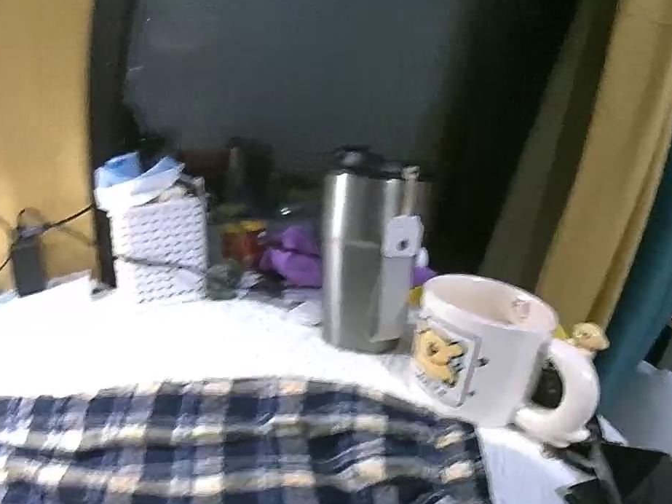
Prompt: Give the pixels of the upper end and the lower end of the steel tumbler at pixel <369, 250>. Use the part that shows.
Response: <378, 150> and <360, 352>

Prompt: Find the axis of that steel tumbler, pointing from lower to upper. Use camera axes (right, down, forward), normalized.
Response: [0.05, -0.97, -0.25]

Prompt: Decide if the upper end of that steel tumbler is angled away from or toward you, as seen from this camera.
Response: toward me

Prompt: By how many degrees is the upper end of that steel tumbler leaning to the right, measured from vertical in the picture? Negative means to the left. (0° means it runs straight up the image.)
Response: 5

